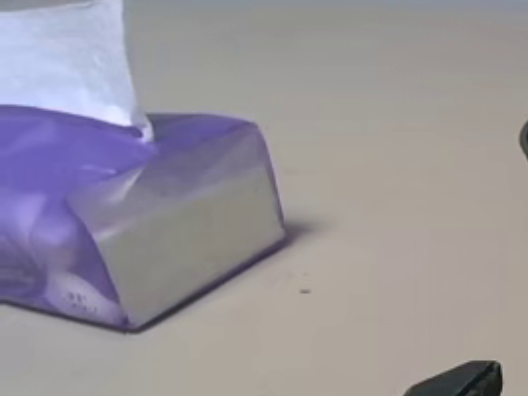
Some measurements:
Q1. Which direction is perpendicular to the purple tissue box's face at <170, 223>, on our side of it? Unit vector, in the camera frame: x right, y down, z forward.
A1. (0.71, 0.01, -0.71)

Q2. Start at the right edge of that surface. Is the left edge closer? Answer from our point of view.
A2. Yes.

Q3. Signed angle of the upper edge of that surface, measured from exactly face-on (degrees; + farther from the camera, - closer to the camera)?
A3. -2

